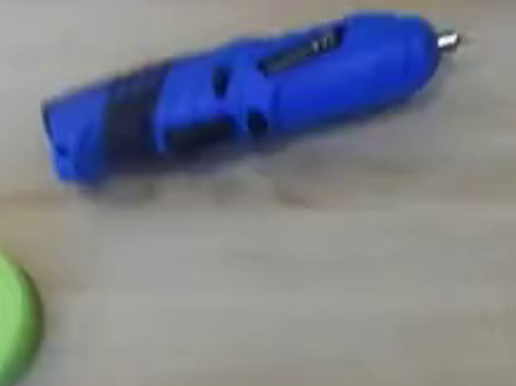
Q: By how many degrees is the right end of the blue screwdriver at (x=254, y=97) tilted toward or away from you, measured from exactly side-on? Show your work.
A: Ends: right (x=457, y=46); left (x=46, y=149)
Axis, left to right (right, down, forward): x=0.96, y=-0.27, z=0.06
Result: 5° away
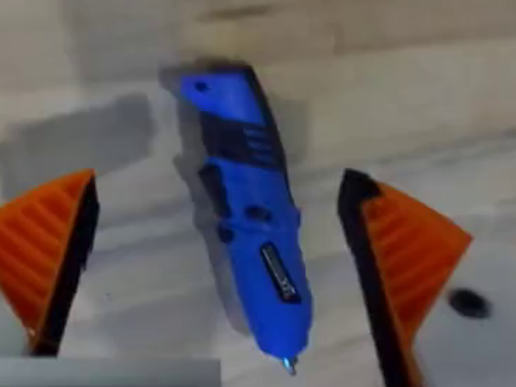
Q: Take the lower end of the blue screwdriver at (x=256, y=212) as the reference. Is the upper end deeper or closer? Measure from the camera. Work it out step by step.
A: Ends: upper (x=219, y=61); lower (x=294, y=373)
Axis, lower to upper (right, down, forward): x=-0.22, y=-0.92, z=-0.33
Result: closer
